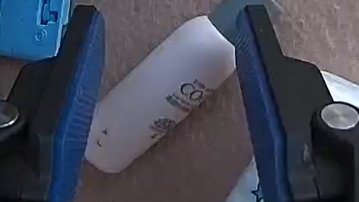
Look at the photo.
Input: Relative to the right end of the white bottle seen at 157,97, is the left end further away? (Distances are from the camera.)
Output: Yes.
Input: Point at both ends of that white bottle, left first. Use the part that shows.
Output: 88,161 and 223,30
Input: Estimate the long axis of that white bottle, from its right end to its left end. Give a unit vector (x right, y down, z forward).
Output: [-0.66, 0.66, 0.35]
